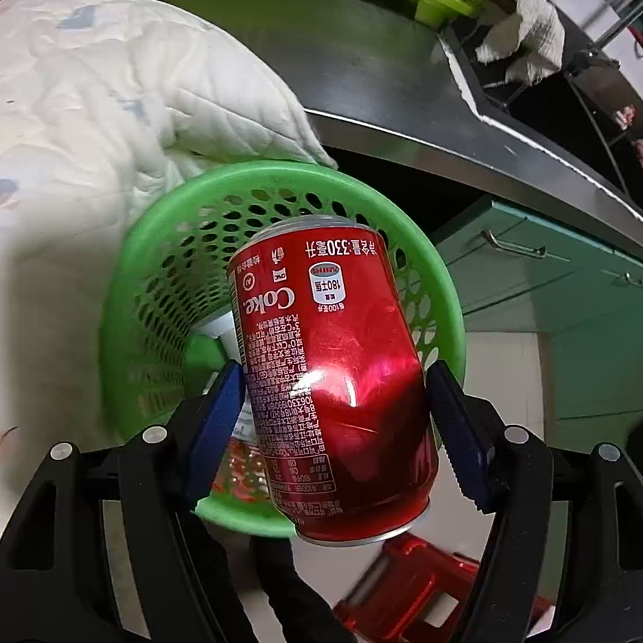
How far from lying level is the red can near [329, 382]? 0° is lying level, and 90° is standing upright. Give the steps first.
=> Ends: upper [298, 217]; lower [365, 543]
Axis, lower to upper (right, down, forward): x=-0.19, y=-0.97, z=0.14
Up: x=0.32, y=-0.20, z=-0.93
Result: 0°
